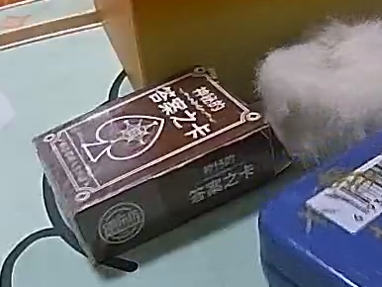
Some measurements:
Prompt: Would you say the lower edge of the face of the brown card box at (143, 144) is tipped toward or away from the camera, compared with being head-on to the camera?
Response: toward the camera

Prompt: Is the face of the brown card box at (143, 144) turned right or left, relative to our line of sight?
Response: left

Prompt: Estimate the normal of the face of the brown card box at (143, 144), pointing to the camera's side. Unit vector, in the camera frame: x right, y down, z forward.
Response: [-0.16, -0.77, -0.62]

